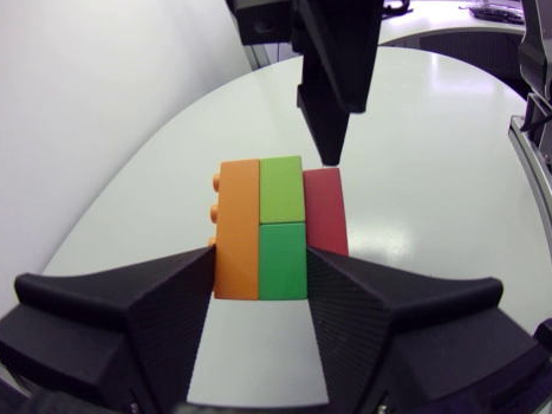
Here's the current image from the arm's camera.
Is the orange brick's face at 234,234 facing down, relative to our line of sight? No
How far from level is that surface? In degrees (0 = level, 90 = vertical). 26 degrees
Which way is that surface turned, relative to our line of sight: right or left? Left
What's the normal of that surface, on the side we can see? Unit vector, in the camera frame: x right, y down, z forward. (-0.11, -0.33, -0.94)
